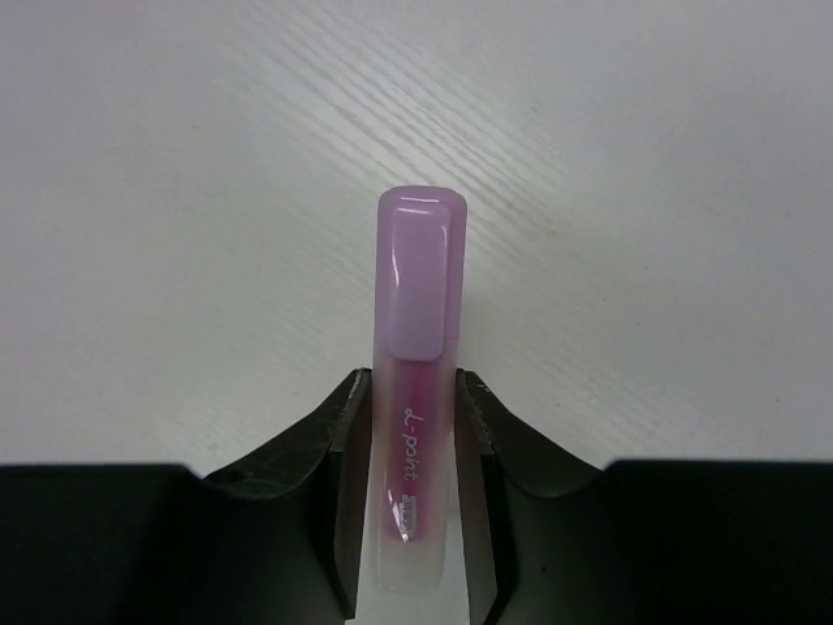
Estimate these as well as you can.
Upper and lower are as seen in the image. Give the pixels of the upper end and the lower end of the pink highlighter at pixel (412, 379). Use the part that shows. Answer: (417, 186) and (407, 592)
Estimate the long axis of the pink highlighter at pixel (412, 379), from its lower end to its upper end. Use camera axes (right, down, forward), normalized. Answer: x=0.03, y=-0.97, z=-0.25
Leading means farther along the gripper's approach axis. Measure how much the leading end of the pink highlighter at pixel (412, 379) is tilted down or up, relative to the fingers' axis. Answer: Up by 55°
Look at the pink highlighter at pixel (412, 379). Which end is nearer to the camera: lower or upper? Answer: Upper
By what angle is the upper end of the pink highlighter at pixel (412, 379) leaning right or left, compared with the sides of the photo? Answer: Right by 2°
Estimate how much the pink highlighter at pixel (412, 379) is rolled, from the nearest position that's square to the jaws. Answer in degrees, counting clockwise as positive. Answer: 3
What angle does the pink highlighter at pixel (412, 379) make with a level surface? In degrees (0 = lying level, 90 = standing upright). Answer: 17°
